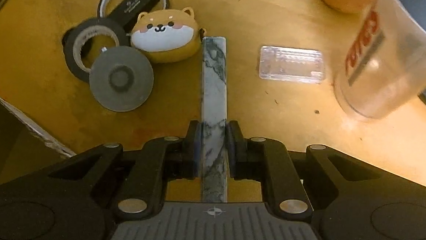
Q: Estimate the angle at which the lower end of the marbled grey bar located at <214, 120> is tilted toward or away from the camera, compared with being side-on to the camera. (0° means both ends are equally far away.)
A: 7° toward the camera
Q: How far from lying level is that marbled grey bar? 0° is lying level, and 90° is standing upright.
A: 10°
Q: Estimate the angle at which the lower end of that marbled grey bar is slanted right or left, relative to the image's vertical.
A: 1° left
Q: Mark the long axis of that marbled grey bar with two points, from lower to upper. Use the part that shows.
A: <212, 202> and <216, 36>
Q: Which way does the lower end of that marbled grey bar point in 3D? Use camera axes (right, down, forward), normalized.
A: x=-0.03, y=0.99, z=-0.12
